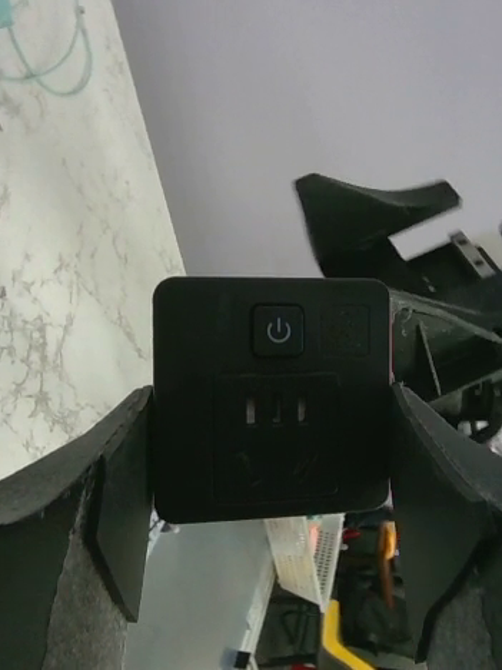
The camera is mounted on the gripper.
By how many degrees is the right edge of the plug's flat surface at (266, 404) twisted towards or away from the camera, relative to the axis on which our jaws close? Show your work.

Normal (right, down, forward): (0.10, 0.02, -0.99)
Line between the fingertips: (1.00, -0.01, -0.06)
Result: 9 degrees away

